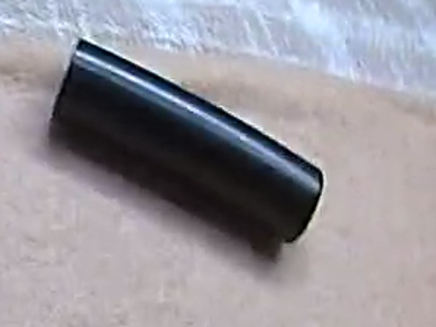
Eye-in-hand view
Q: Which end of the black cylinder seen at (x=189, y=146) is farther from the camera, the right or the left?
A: Right
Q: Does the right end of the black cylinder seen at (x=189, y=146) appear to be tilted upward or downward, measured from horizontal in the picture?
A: Down
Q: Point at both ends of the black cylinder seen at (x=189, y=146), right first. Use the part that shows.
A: (x=309, y=221) and (x=63, y=79)
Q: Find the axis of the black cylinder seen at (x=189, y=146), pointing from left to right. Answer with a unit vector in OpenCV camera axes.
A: (0.87, 0.45, 0.17)
